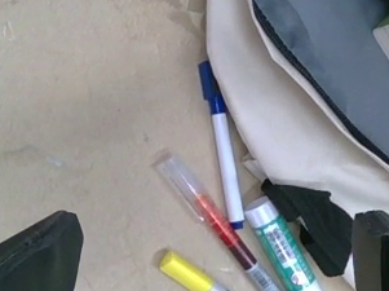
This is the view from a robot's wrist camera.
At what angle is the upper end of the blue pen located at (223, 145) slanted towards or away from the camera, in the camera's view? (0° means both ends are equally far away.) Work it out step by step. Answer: Ends: upper (207, 60); lower (239, 229)
Axis, lower to upper (right, down, forward): [-0.18, -0.98, 0.07]
Result: Away from the camera by 4°
